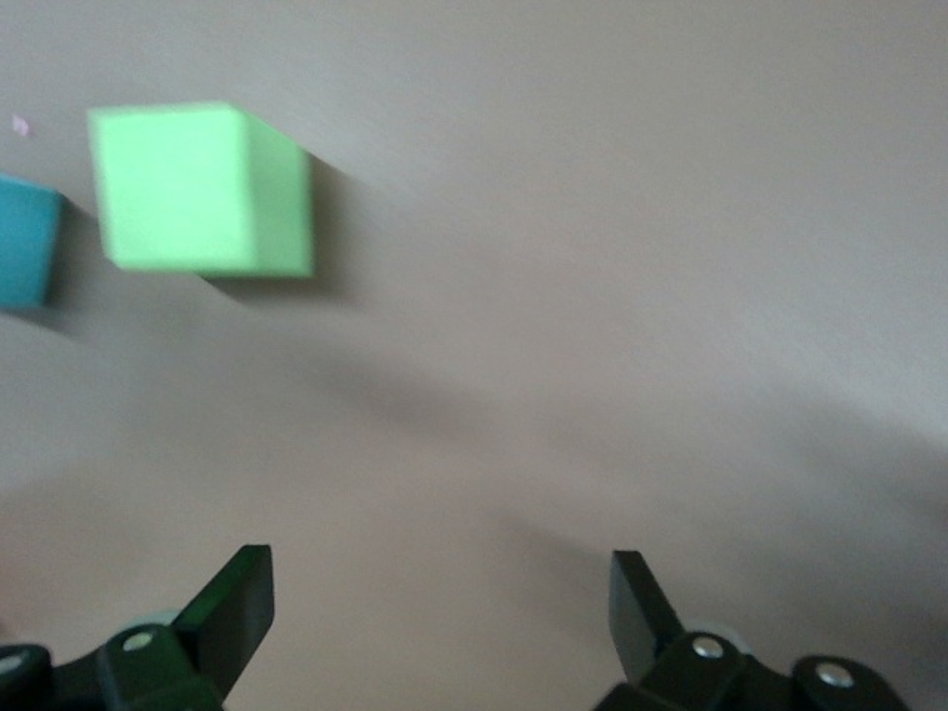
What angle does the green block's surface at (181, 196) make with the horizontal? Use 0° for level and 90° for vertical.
1 degree
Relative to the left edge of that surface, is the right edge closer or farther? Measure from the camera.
closer
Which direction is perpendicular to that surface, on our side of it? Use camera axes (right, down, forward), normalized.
[-0.10, 0.12, -0.99]
